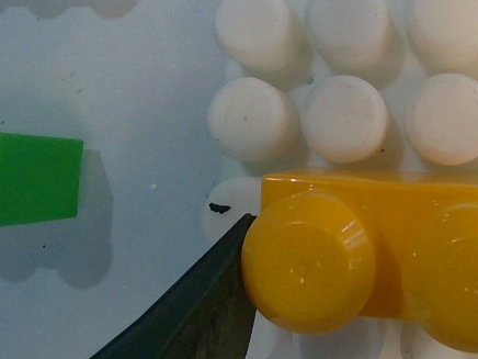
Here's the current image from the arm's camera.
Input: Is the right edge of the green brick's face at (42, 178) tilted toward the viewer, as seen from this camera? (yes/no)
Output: no
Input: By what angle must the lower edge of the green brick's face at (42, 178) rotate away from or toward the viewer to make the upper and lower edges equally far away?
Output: turn it toward the viewer by 3 degrees
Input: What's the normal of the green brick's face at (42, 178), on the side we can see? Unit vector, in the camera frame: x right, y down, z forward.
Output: [0.94, 0.02, -0.35]
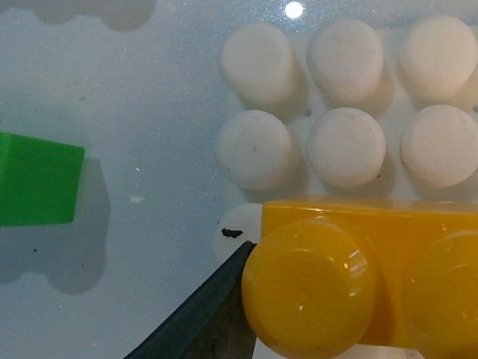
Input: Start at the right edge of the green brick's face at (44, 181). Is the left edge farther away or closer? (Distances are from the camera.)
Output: closer
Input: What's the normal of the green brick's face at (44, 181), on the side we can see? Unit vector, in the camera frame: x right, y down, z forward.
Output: [0.96, 0.10, -0.25]
